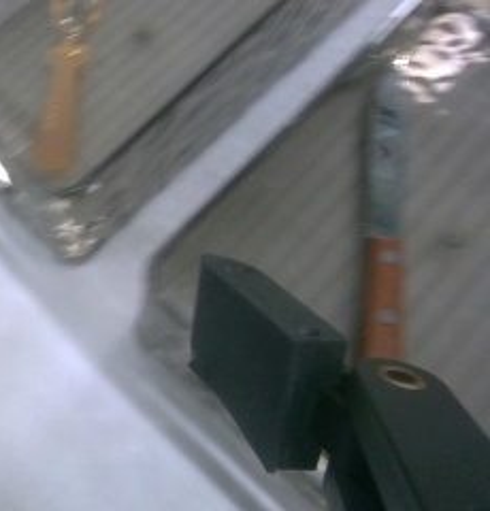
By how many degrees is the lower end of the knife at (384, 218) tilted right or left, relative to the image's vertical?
Left by 1°
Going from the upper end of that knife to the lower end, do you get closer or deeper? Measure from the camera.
Closer
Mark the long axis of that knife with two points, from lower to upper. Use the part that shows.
(382, 359) and (385, 72)
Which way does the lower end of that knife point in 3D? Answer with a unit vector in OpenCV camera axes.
[-0.11, 0.88, -0.45]
